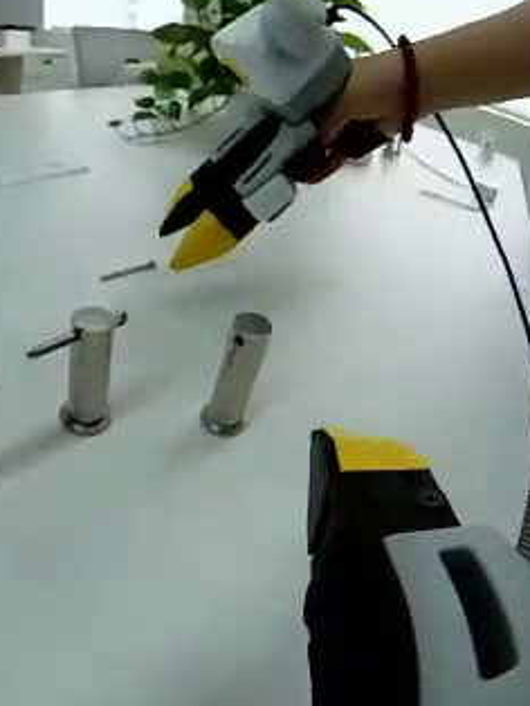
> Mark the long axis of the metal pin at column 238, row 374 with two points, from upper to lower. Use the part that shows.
column 257, row 314 and column 216, row 434
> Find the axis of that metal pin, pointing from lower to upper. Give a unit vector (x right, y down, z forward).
x=0.26, y=-0.77, z=-0.59
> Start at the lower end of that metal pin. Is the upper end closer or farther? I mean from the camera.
Closer
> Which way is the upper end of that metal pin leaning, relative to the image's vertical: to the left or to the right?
Right
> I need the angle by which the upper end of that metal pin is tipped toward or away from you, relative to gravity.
1° toward
